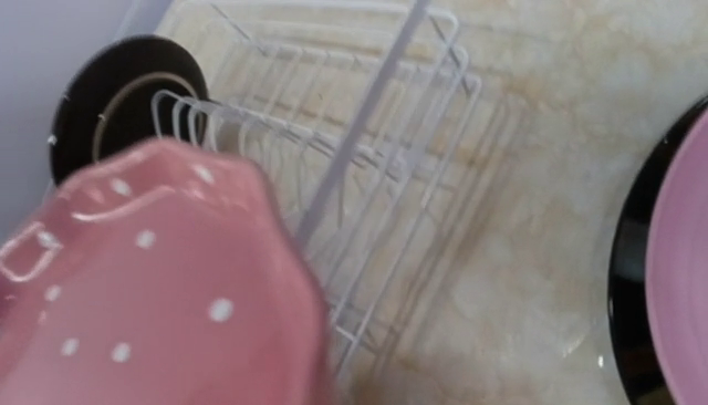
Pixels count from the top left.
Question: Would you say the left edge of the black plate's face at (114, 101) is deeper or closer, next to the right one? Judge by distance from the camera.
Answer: Closer

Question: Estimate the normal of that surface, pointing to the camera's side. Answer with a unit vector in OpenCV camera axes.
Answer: (0.78, 0.22, -0.59)

